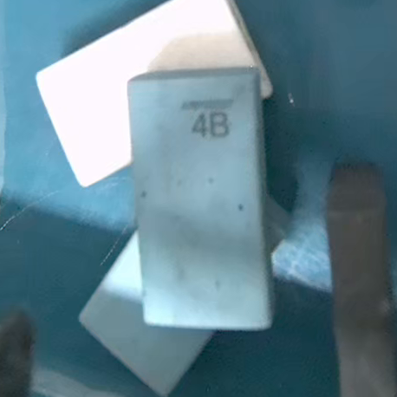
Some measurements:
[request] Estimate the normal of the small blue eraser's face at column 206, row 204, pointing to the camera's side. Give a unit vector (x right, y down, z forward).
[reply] x=-0.23, y=0.36, z=-0.90
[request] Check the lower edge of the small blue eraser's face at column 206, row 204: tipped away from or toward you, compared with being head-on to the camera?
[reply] away
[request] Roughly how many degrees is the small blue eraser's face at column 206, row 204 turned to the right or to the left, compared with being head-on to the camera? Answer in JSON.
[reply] {"direction": "left", "degrees": 13}
